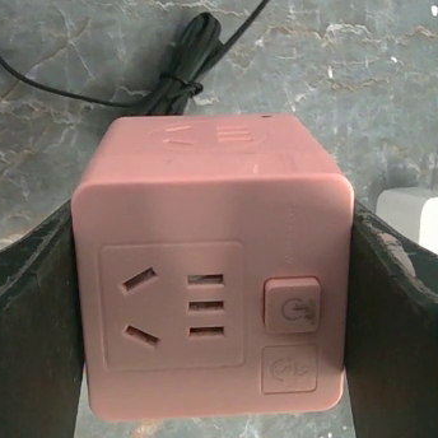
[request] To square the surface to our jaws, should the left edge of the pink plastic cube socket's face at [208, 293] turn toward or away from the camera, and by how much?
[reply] Turn it away from the camera by 3 degrees
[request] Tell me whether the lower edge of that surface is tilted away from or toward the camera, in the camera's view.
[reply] Away from the camera
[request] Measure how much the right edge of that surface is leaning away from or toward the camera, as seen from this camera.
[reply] Away from the camera by 2 degrees
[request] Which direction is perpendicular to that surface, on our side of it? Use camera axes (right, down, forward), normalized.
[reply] (0.05, 0.38, -0.93)
